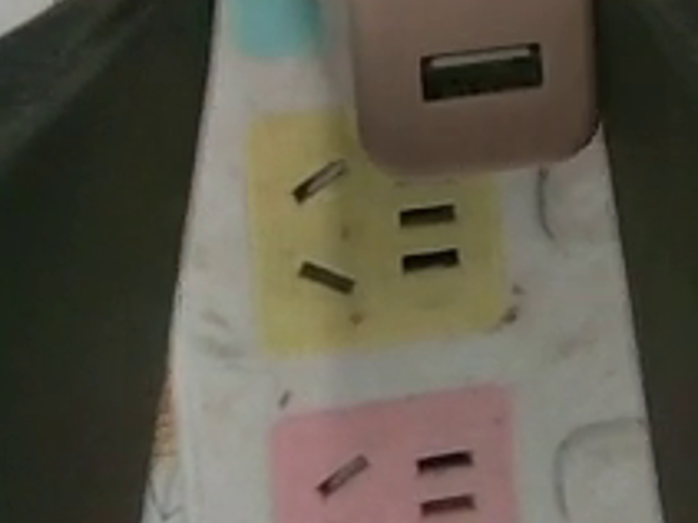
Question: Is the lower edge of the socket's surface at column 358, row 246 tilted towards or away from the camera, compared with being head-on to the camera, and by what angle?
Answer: 23 degrees away from the camera

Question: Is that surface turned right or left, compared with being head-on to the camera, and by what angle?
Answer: 7 degrees right

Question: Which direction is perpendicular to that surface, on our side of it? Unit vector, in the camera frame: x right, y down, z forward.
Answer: x=0.11, y=0.39, z=-0.91

